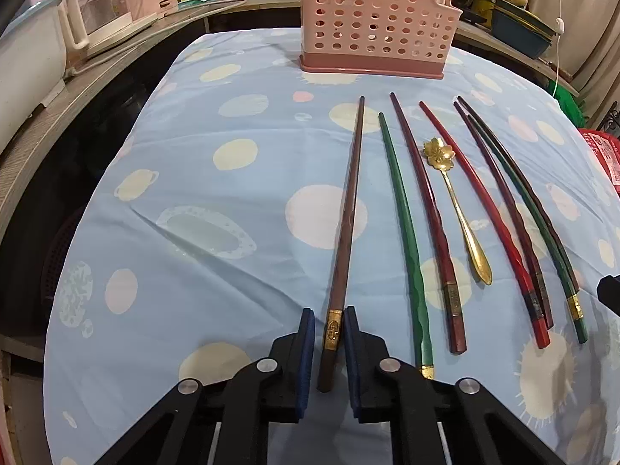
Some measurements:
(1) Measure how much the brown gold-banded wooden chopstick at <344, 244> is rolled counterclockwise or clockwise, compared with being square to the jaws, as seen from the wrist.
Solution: 11 degrees CW
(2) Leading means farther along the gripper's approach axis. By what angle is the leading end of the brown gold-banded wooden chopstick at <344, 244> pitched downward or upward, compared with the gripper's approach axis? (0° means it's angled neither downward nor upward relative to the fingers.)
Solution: 46 degrees up
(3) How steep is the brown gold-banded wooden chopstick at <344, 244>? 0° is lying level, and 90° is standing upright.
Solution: 1 degree
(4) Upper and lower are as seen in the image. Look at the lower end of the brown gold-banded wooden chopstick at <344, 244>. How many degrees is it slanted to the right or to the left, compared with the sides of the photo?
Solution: 7 degrees left
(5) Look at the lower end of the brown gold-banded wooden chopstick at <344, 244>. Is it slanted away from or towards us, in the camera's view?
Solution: Towards
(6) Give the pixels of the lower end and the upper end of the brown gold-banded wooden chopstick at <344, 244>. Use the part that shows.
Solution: <323, 392> and <361, 96>
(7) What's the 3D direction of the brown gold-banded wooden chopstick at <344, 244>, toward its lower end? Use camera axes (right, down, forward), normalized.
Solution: (-0.18, 0.84, -0.51)
